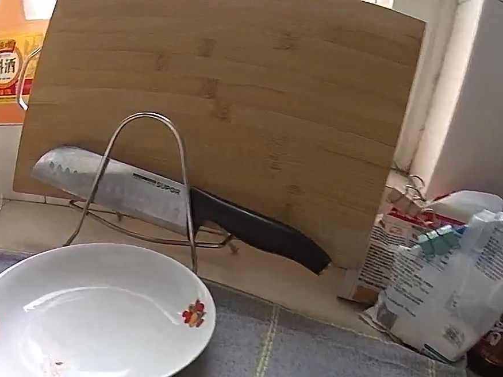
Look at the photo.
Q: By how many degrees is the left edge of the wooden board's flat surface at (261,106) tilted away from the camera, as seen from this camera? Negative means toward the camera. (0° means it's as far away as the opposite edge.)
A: 6
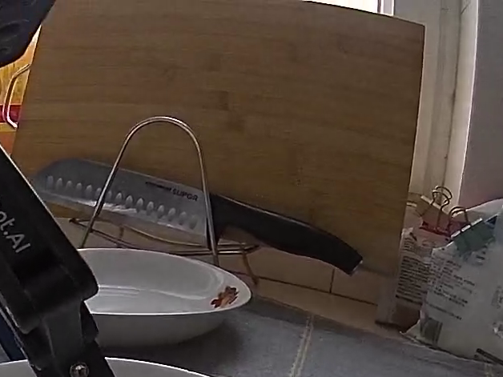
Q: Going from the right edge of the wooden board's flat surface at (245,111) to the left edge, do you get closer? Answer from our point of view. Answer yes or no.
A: No.
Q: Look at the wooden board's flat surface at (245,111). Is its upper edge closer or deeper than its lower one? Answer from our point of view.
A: Deeper.
